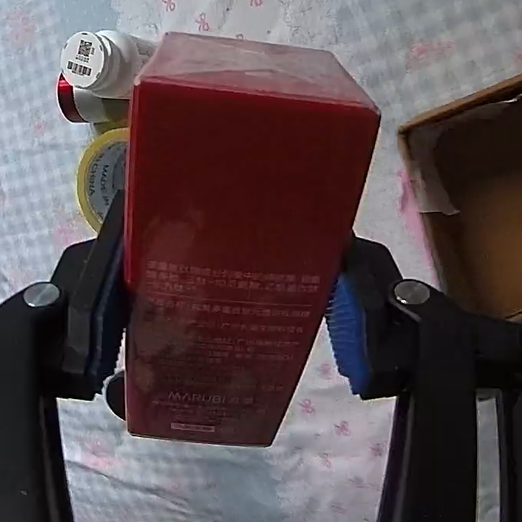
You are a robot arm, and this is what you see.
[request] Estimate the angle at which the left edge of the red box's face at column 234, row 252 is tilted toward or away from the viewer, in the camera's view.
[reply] 2 degrees toward
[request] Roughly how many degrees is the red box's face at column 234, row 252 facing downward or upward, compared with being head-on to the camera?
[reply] 34 degrees down
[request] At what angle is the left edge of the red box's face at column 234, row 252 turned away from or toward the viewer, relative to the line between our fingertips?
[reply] 0 degrees
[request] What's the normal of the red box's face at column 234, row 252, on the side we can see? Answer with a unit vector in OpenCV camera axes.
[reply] [0.08, 0.57, -0.82]
